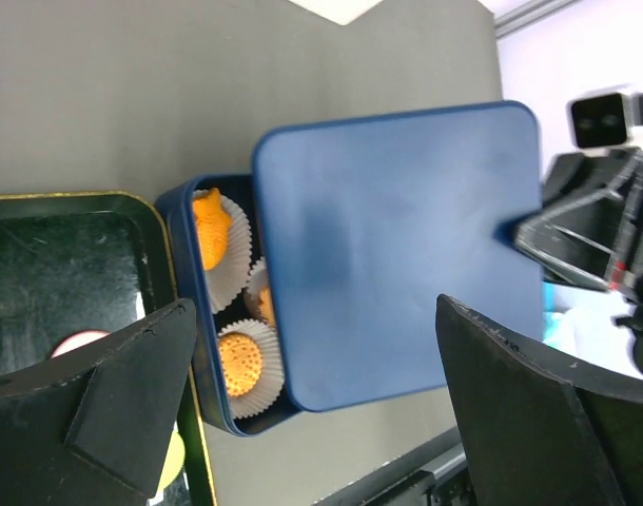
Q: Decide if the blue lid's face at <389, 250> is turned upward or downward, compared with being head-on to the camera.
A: Down
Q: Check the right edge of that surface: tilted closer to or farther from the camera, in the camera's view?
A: Farther
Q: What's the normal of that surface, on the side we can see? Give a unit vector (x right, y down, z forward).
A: x=0.14, y=0.16, z=-0.98
